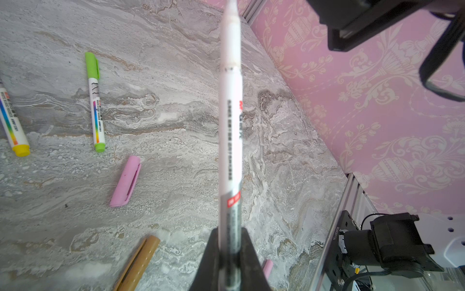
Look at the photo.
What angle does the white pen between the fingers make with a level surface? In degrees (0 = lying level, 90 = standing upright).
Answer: 31 deg.
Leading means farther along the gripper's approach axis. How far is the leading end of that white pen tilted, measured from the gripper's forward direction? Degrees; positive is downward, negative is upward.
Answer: -69
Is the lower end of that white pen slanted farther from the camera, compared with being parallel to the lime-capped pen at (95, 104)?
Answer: Yes.
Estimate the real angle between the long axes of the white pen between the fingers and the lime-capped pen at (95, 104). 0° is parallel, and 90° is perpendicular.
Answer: 32 deg.
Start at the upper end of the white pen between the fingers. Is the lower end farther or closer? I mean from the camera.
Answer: Farther.
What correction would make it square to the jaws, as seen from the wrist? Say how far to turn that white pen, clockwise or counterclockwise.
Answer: Turn it 1 deg CCW.
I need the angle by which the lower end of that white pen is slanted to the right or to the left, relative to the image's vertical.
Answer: 1 deg left.
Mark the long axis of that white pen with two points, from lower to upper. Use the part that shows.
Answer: (229, 290) and (231, 0)
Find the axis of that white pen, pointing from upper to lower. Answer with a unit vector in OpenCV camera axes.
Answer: x=-0.01, y=0.99, z=0.12
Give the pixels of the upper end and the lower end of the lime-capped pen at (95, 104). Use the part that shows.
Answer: (91, 52) and (99, 152)
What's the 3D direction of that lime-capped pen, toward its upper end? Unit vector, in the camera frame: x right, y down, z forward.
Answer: x=-0.34, y=-0.89, z=0.30
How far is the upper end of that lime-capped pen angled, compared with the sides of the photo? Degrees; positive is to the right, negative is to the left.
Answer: -5
